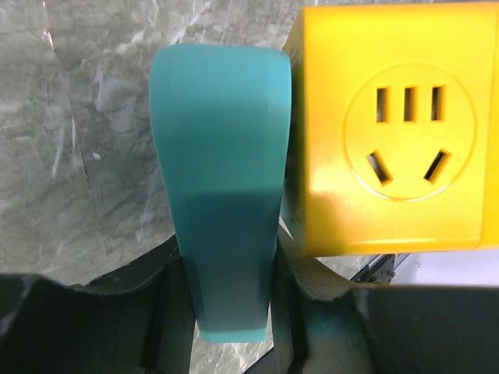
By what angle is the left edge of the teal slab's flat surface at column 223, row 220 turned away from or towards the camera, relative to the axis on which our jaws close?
Towards by 3 degrees

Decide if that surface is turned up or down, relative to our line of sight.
Down

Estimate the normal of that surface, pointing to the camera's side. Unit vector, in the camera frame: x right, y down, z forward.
x=0.04, y=0.63, z=-0.77

